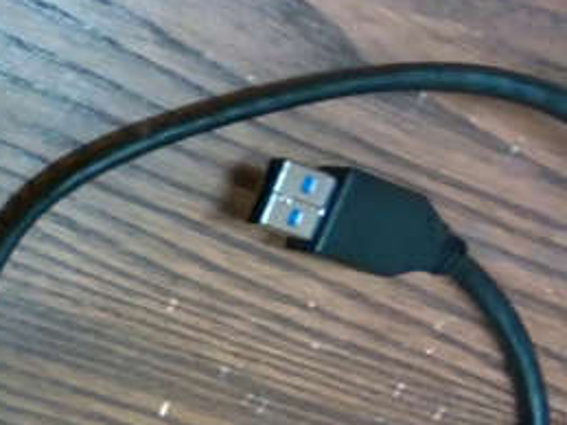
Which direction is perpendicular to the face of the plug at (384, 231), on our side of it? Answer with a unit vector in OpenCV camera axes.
x=0.64, y=0.19, z=-0.74
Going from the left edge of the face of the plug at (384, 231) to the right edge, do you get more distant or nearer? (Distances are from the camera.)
More distant
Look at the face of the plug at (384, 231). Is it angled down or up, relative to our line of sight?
Down
